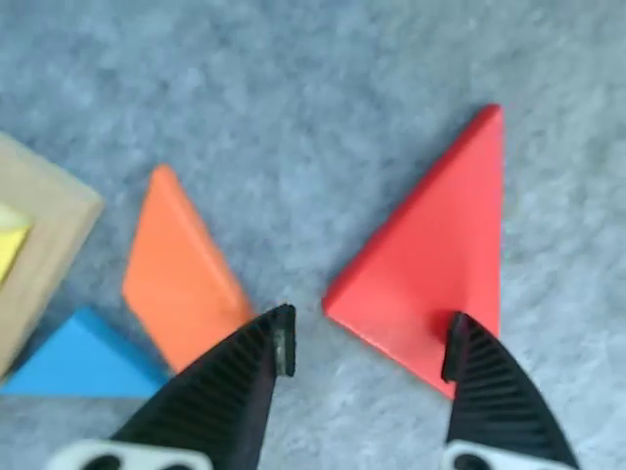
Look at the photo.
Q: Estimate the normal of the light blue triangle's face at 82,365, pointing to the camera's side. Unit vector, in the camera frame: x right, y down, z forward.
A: (0.04, 0.31, -0.95)
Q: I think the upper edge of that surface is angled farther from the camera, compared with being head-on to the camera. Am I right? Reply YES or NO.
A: NO
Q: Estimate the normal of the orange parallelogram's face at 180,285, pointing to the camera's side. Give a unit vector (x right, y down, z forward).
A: (-0.08, 0.29, -0.95)
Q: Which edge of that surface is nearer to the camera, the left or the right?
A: right
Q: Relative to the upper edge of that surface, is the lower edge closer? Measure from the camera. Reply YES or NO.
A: NO
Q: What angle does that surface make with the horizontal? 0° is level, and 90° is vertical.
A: 5 degrees
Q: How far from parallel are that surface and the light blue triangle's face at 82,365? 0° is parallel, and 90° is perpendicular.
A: 7 degrees
